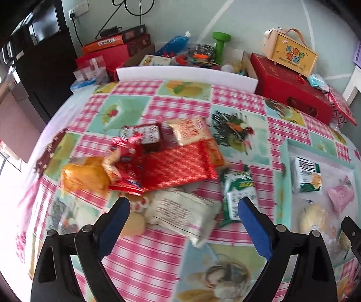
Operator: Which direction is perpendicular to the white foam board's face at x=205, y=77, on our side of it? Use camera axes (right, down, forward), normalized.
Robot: x=-0.22, y=0.63, z=-0.75
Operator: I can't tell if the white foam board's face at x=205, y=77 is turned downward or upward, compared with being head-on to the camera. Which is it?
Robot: downward
